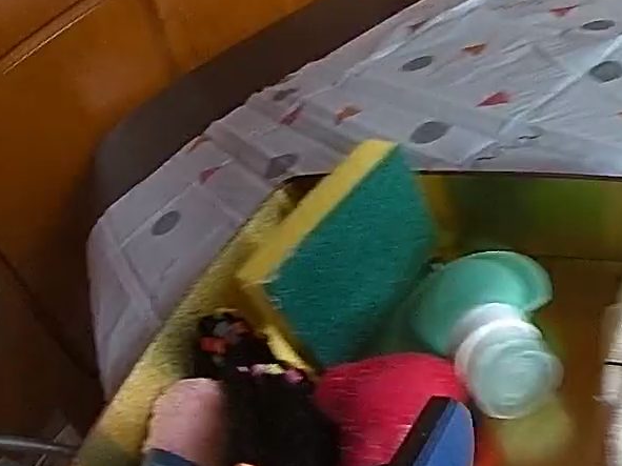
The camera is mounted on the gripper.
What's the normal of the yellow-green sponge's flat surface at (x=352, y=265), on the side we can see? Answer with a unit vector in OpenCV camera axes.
x=0.58, y=0.16, z=-0.80
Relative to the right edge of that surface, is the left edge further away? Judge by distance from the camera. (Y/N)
N
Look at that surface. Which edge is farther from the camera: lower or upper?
the lower edge
